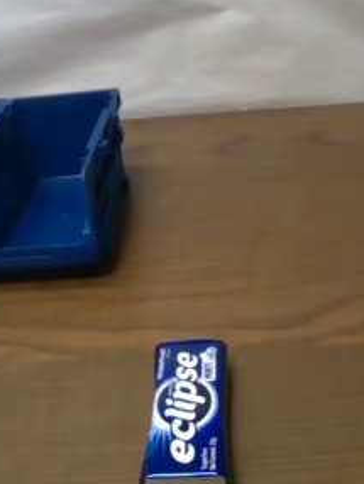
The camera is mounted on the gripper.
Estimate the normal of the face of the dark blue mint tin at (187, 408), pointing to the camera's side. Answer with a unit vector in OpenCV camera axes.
(-0.04, -0.81, -0.58)
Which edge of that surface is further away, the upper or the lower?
The upper edge
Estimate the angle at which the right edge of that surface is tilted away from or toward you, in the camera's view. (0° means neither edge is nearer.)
3 degrees toward me
